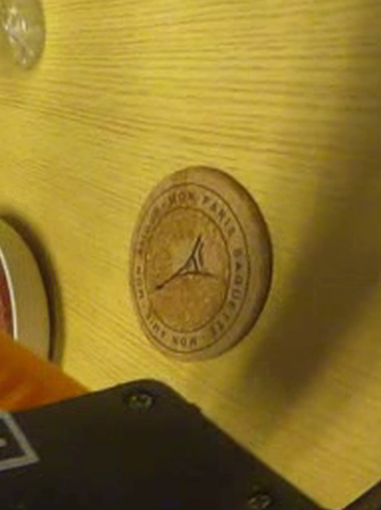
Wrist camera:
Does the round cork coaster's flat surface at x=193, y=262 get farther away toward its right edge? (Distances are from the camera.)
No.
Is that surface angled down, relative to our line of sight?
Yes.
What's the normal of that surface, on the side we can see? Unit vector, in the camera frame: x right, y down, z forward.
[-0.77, 0.09, -0.63]
